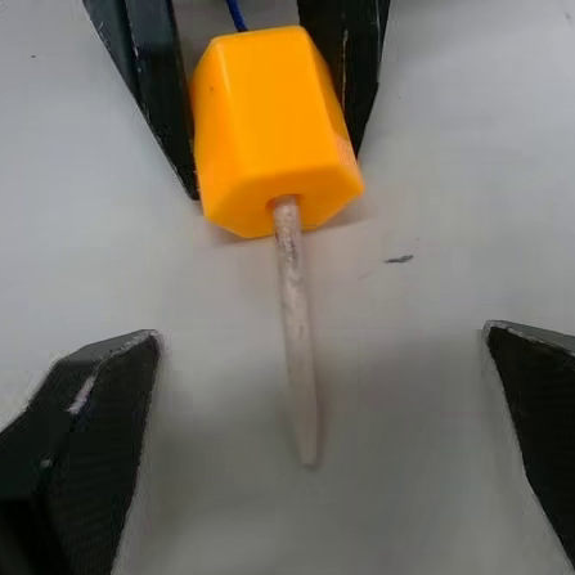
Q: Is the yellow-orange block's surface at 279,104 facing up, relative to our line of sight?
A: Yep
